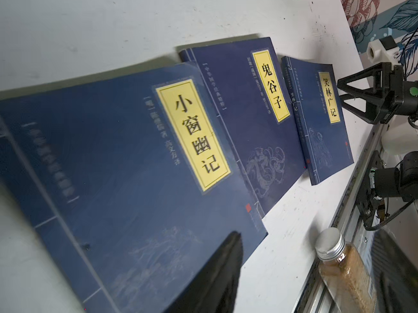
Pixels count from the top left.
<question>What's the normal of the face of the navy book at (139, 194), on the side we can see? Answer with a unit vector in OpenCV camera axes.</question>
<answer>x=0.47, y=-0.07, z=-0.88</answer>
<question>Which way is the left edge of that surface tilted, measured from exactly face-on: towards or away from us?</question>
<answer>Towards us.</answer>
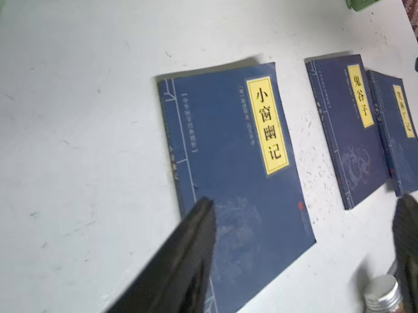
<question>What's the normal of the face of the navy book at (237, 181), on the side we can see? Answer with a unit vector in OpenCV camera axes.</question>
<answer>x=0.47, y=-0.09, z=-0.88</answer>
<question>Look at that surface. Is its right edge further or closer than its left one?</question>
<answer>Further.</answer>
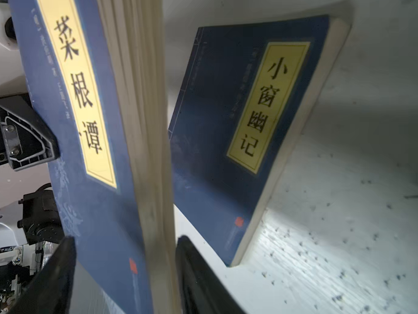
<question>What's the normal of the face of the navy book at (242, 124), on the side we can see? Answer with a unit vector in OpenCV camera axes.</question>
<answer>x=-0.69, y=-0.01, z=-0.72</answer>
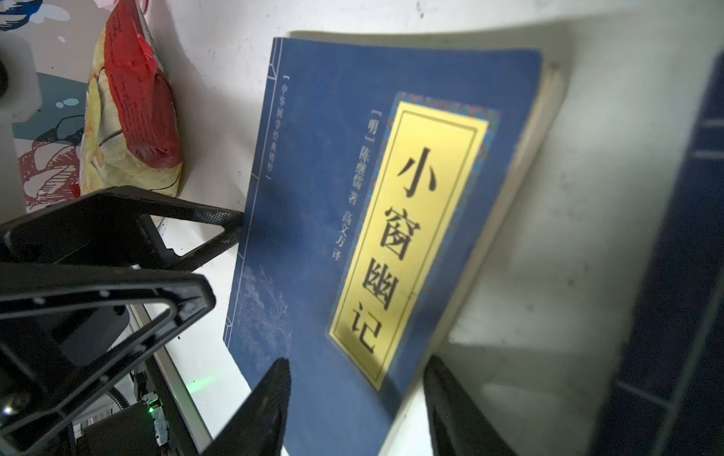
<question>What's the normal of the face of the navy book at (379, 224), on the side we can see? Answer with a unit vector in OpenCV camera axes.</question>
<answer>x=-0.63, y=0.07, z=-0.77</answer>
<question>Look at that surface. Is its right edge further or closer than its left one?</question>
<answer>Closer.</answer>
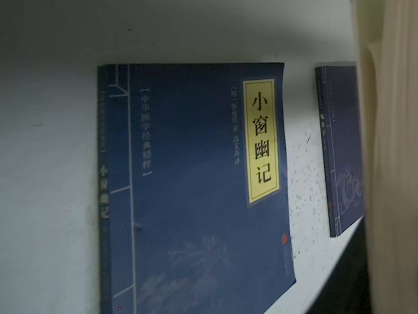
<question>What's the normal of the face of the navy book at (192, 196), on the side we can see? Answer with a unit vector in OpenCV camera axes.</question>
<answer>x=0.63, y=-0.01, z=-0.78</answer>
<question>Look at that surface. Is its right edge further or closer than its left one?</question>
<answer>Further.</answer>
